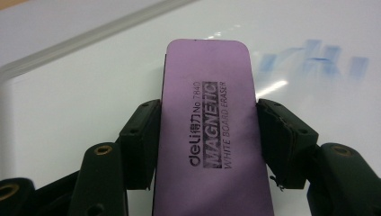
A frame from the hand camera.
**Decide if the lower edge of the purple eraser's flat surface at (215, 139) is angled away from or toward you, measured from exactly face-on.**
toward

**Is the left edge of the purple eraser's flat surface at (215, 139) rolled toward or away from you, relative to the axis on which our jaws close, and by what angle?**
2° toward

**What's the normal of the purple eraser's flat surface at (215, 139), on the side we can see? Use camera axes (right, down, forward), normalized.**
[0.04, -0.42, -0.91]

